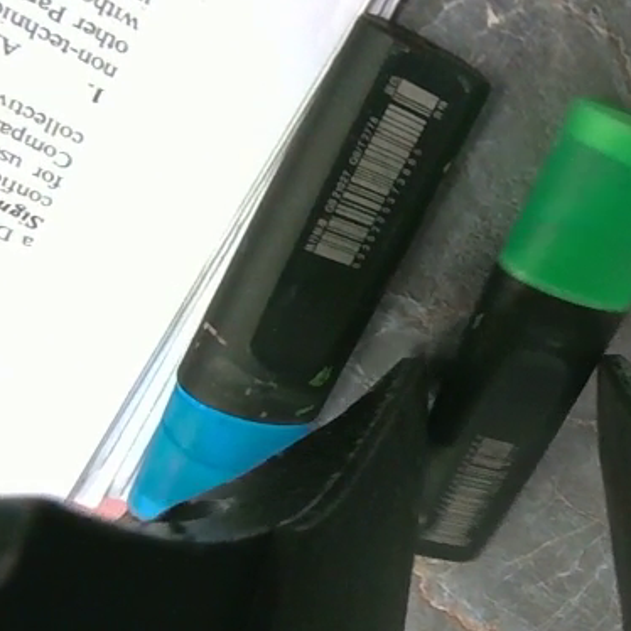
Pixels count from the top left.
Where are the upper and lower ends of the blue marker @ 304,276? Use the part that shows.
424,39 and 176,531
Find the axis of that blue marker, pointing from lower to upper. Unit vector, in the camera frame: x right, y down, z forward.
(0.40, -0.80, -0.46)
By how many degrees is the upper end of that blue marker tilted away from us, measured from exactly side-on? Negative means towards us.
-28
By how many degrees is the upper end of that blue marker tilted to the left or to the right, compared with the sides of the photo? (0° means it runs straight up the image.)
27 degrees right
